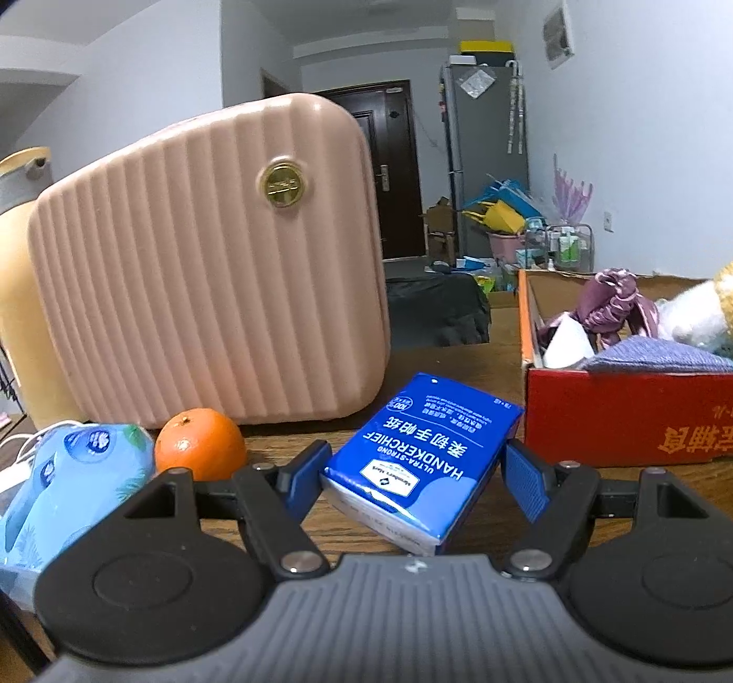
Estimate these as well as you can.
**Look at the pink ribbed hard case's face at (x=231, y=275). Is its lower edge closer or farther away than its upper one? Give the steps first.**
Normal (right, down, forward): x=-0.05, y=0.39, z=-0.92
Result: Farther away.

